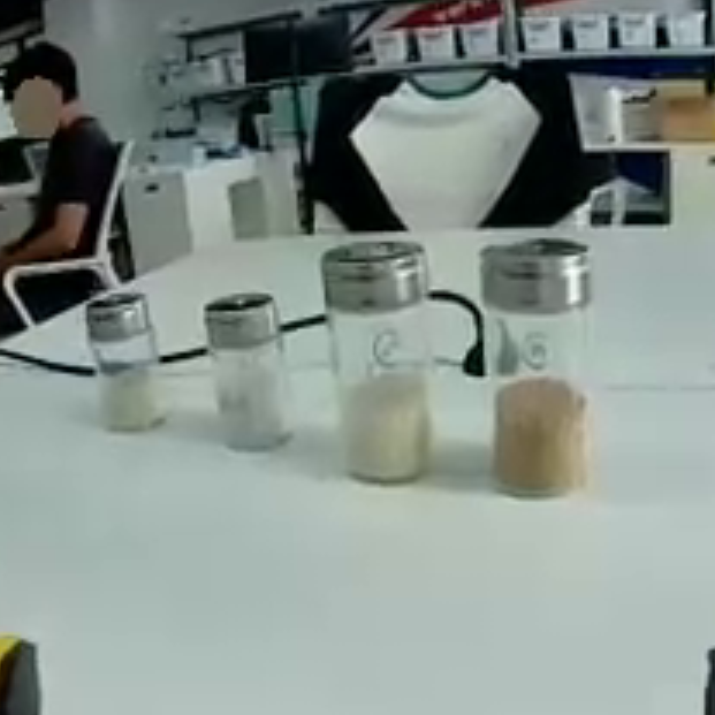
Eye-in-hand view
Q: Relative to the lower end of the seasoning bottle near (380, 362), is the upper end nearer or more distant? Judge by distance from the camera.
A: Nearer.
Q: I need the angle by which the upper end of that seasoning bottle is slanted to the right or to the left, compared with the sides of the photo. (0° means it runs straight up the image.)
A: Left by 6 degrees.
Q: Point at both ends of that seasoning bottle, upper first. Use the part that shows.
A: (367, 242) and (392, 482)
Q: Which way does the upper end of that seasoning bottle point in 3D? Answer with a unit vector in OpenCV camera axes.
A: x=-0.11, y=-0.95, z=-0.30
